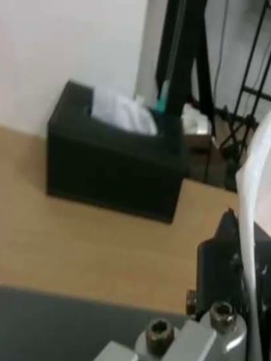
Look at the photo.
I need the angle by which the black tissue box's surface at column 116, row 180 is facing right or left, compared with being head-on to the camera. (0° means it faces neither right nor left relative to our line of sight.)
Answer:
left by 8°
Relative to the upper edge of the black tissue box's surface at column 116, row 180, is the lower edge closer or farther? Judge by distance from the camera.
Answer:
farther
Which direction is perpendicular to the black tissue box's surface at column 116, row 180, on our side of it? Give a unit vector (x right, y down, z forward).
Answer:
x=-0.06, y=0.56, z=-0.82
